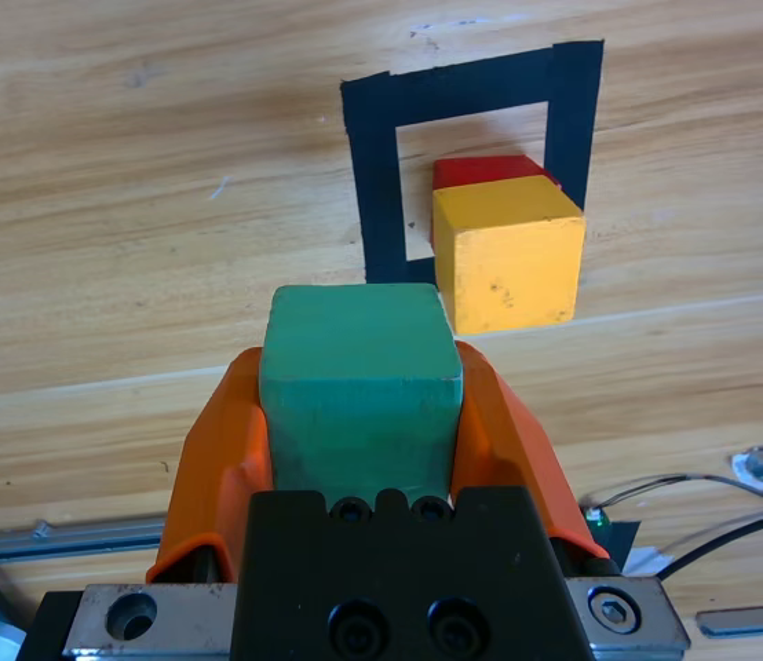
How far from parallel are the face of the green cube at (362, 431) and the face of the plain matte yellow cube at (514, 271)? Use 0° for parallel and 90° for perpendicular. 3 degrees
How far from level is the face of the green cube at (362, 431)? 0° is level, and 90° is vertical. 4 degrees
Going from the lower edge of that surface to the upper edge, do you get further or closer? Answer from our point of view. Closer
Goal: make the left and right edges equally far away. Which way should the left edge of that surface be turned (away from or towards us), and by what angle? Turn it 3 degrees away from us
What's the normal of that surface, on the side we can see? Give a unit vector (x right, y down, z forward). x=0.08, y=0.50, z=-0.86
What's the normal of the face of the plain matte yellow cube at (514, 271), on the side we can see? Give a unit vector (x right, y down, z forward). x=0.08, y=0.54, z=-0.83
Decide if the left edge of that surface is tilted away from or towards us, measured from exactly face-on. Towards
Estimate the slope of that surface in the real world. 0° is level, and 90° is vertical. 1 degree
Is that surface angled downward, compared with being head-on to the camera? Yes
